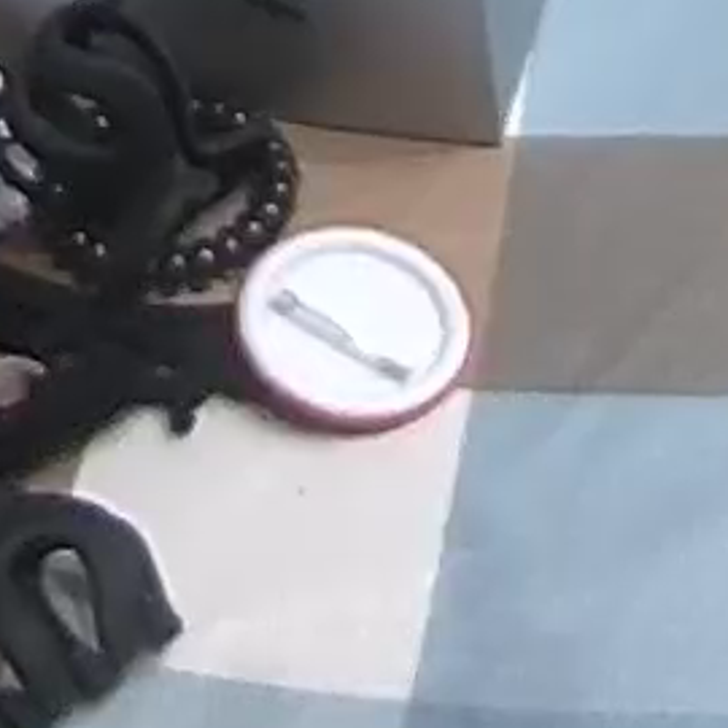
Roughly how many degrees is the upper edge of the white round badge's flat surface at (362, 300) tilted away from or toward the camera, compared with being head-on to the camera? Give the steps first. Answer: Normal (right, down, forward): x=0.16, y=-0.45, z=-0.88
Result: Away by 29 degrees
